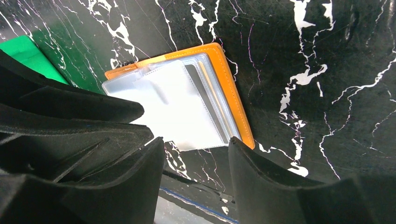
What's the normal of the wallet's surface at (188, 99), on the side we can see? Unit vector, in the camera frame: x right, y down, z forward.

[-0.47, 0.63, -0.62]

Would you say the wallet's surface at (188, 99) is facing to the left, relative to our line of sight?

yes

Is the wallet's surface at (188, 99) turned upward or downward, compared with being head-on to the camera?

downward

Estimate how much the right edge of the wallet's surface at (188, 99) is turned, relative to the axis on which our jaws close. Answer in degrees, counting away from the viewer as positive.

-29

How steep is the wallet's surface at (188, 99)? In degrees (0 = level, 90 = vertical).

3 deg

